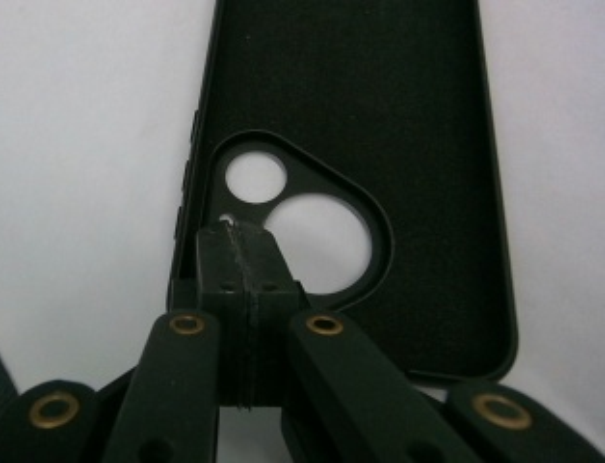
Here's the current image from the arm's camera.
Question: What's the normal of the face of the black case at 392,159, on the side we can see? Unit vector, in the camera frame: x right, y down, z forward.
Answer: x=0.13, y=-0.31, z=-0.94

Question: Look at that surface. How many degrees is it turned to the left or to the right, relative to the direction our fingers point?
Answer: 8 degrees to the left

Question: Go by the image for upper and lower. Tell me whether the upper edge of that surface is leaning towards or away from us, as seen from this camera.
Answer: away from us

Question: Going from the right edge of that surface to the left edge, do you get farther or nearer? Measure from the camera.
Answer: nearer

